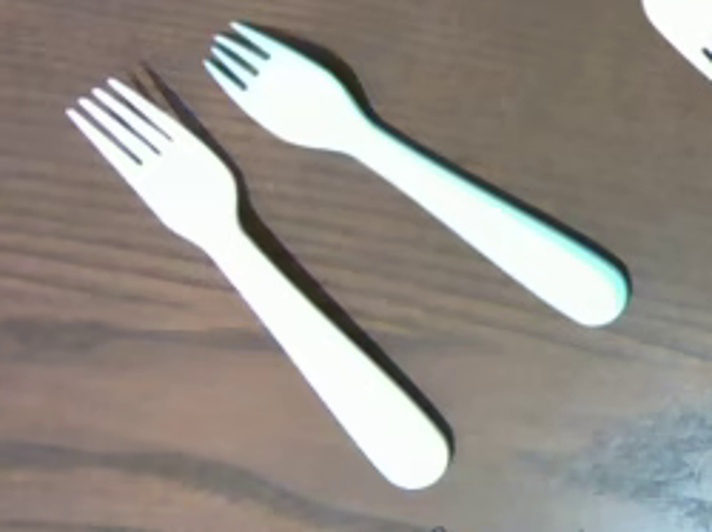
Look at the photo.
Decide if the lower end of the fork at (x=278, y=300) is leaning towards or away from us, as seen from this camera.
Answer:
Towards us.
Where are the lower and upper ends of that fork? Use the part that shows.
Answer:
(x=433, y=483) and (x=97, y=86)
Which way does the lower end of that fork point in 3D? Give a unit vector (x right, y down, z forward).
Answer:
x=0.56, y=0.78, z=-0.29
